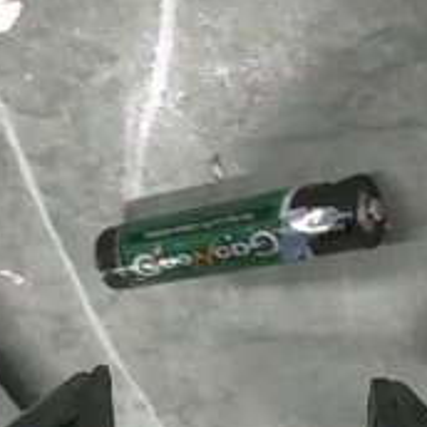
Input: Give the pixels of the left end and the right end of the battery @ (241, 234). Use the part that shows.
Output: (96, 259) and (385, 209)
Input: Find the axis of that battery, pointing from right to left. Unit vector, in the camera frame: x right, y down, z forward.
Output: x=-0.87, y=0.16, z=0.46
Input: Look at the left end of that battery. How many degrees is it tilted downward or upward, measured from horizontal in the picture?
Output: Downward by 10°.
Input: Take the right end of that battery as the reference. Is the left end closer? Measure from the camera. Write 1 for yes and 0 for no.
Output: 0
